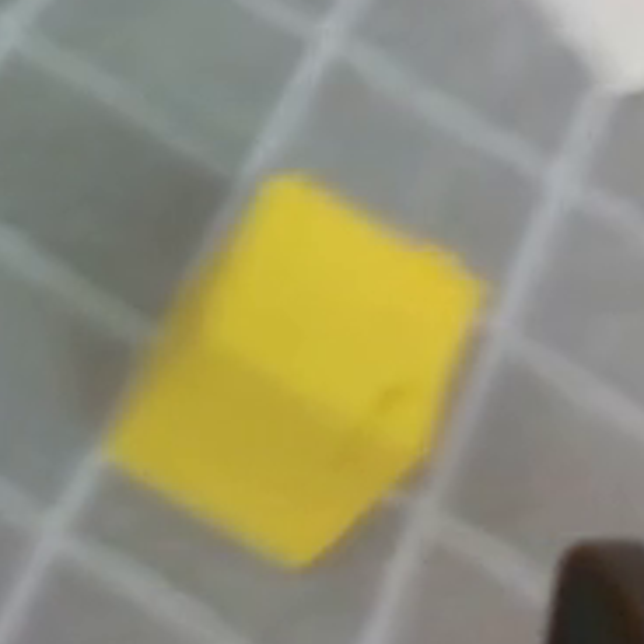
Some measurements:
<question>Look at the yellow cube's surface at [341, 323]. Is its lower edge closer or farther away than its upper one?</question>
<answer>closer</answer>
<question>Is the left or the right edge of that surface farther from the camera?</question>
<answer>right</answer>
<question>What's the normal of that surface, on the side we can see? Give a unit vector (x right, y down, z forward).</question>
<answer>[0.45, -0.46, -0.77]</answer>
